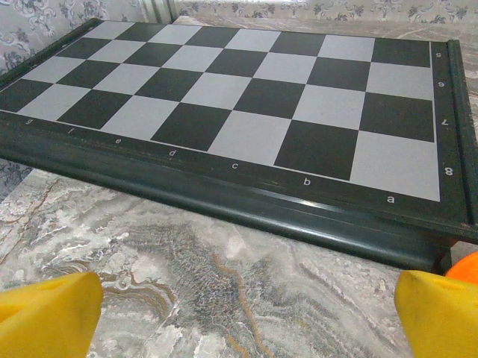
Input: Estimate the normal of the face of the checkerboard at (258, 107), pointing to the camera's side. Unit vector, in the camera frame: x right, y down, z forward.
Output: [-0.10, -0.64, -0.76]
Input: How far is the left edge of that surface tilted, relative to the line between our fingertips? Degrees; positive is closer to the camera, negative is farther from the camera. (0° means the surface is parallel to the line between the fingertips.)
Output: -5
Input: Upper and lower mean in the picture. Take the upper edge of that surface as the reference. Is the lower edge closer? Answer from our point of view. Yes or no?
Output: yes
